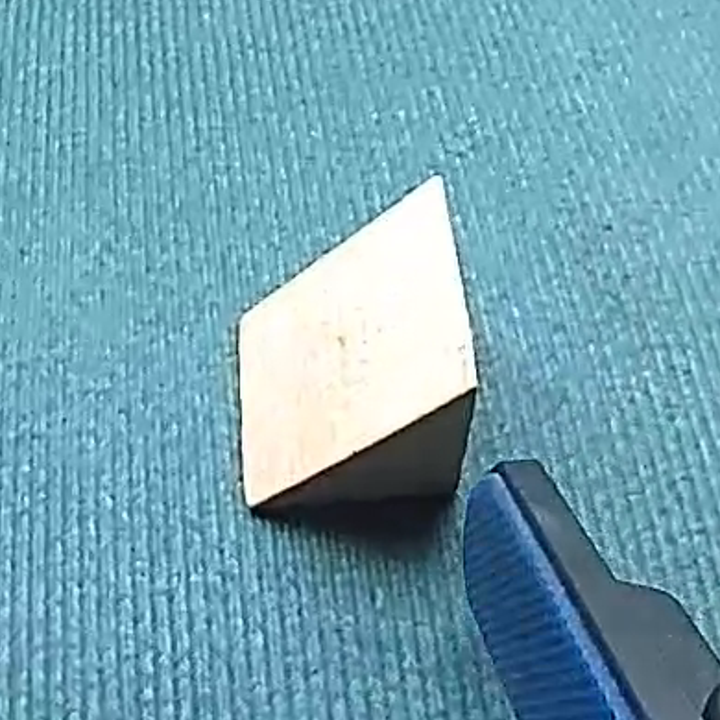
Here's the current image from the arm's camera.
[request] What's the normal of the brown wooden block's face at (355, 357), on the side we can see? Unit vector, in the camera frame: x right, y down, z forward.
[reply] (-0.64, -0.31, -0.70)
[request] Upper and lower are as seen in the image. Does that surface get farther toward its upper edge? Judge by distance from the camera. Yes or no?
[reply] Yes.
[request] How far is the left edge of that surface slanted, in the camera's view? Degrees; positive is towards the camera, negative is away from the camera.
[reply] -43
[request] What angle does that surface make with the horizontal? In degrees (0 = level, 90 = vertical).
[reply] 38 deg.
